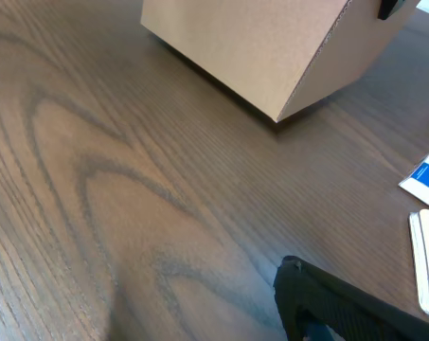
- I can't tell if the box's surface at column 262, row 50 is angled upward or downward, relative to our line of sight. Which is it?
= down
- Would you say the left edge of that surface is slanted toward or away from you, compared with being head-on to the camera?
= away
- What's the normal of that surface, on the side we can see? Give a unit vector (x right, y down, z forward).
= [-0.67, 0.45, -0.59]
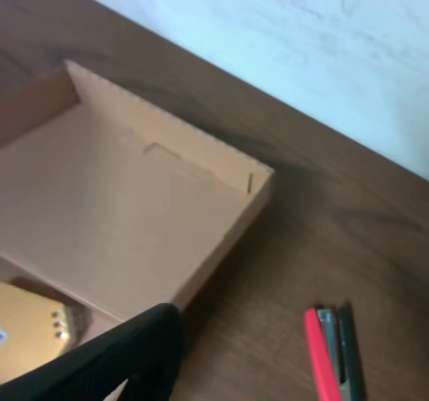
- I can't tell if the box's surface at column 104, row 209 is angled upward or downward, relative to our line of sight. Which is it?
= up
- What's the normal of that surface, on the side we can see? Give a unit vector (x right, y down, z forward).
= [-0.04, -0.56, -0.83]
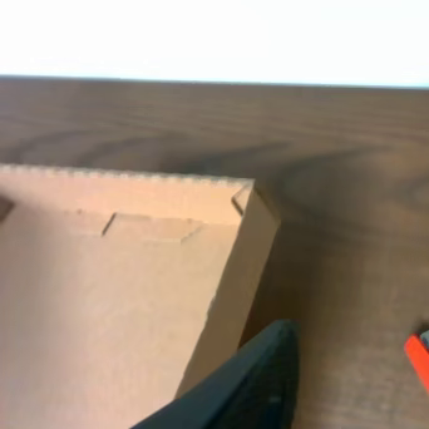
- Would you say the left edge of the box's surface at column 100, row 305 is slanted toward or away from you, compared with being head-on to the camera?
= away
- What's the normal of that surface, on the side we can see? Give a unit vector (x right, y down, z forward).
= [-0.46, -0.51, -0.73]
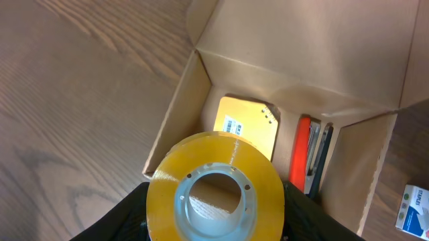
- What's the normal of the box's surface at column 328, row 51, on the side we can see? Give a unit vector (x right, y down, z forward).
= [-0.10, -0.28, -0.95]
